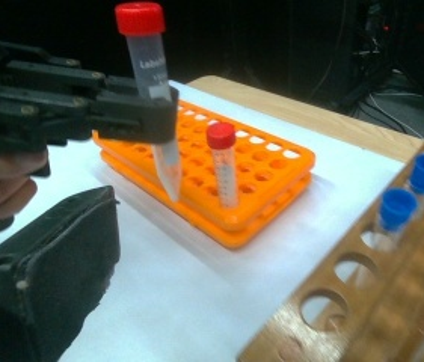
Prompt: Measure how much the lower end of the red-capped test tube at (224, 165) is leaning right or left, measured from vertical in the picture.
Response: right by 7°

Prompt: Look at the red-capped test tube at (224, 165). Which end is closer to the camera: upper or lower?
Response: the upper end

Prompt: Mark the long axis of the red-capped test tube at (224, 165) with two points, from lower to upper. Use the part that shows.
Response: (230, 207) and (219, 122)

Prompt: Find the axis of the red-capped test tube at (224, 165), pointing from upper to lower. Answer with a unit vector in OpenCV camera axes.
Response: [0.12, 0.73, 0.67]

